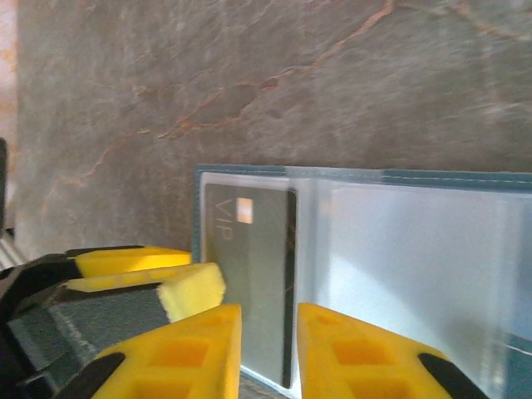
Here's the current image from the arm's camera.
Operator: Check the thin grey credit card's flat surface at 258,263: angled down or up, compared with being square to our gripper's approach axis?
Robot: up
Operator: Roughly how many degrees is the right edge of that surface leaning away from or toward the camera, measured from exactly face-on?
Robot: toward by 40 deg
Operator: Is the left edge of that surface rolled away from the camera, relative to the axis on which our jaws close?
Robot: yes
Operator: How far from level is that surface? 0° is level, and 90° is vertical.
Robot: 2 deg
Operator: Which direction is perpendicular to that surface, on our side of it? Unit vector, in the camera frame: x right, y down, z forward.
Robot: (-0.62, 0.06, -0.79)
